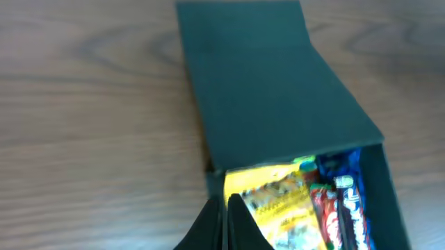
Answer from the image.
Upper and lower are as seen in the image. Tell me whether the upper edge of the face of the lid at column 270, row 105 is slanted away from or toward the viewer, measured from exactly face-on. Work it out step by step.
Normal (right, down, forward): [0.12, -0.58, -0.81]
Result: away
